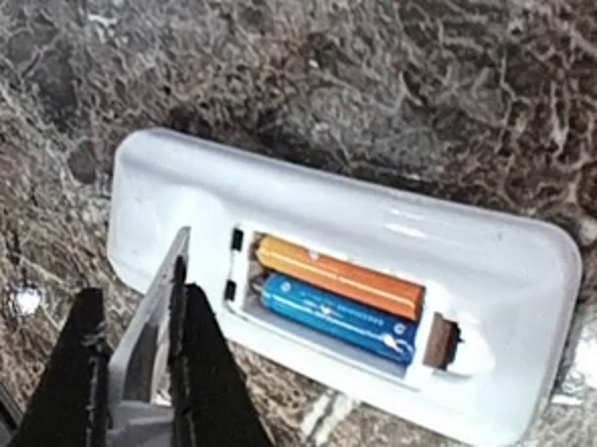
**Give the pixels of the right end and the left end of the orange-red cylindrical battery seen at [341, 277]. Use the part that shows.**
[424, 306] and [258, 246]

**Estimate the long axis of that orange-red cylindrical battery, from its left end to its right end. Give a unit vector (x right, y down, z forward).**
(0.80, 0.28, -0.53)

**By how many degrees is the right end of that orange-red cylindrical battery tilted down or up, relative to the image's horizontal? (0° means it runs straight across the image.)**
down by 20°

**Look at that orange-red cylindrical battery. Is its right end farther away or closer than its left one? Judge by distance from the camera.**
closer

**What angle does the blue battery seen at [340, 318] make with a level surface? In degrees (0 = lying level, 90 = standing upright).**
1°

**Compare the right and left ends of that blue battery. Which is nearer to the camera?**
the right end

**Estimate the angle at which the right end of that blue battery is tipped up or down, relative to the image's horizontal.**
down by 21°

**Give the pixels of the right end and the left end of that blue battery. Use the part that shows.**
[418, 347] and [263, 287]

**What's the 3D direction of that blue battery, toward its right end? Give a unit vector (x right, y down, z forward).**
(0.79, 0.27, -0.55)

